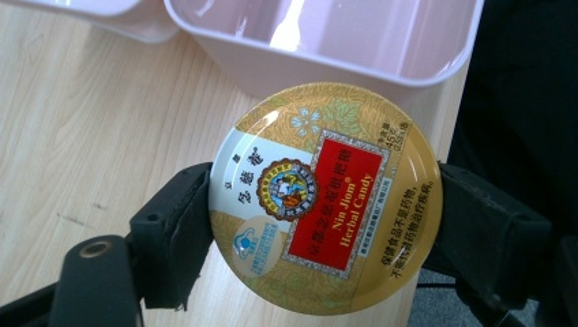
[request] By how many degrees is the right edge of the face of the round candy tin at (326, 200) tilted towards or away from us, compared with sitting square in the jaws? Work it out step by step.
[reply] Normal (right, down, forward): [-0.04, 0.07, -1.00]
Line between the fingertips: [1.00, 0.00, 0.00]
Result: Towards us by 2 degrees
